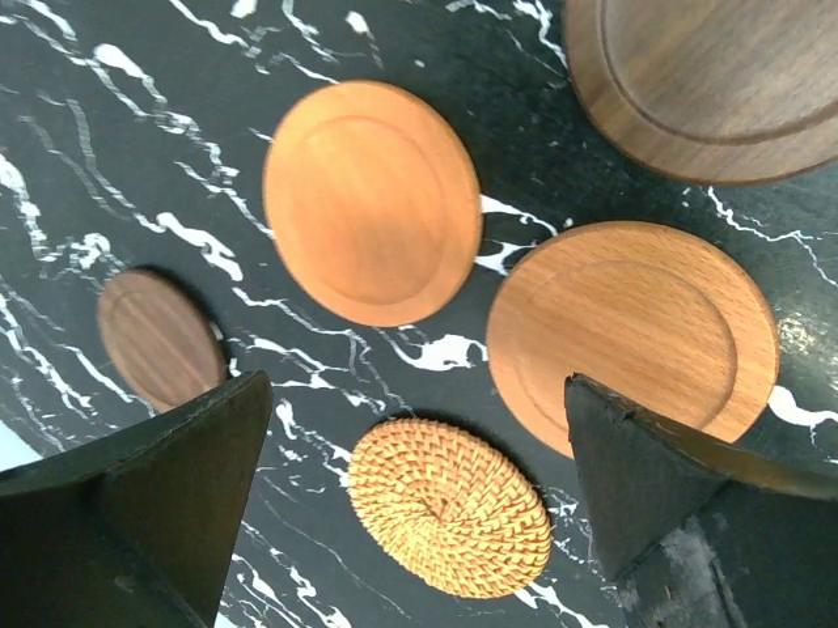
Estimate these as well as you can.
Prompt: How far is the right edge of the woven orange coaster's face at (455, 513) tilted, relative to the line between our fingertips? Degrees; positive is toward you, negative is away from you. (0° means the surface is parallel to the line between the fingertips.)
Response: 24

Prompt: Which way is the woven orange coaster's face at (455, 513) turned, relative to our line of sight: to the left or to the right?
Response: to the left

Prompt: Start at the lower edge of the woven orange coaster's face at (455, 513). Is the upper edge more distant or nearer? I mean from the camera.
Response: nearer

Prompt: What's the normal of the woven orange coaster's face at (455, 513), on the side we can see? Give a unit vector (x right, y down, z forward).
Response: [-0.41, 0.38, -0.83]

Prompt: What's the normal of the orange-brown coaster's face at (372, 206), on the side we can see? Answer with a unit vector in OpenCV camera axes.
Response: [-0.41, 0.38, -0.83]

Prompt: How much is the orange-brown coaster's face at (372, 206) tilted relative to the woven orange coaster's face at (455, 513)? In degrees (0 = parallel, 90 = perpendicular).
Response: 1°

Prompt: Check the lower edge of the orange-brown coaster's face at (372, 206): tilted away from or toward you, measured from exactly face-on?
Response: away from me

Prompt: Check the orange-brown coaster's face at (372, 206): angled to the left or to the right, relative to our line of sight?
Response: to the left

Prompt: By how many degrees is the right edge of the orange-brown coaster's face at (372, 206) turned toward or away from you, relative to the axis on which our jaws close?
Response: toward me by 24°

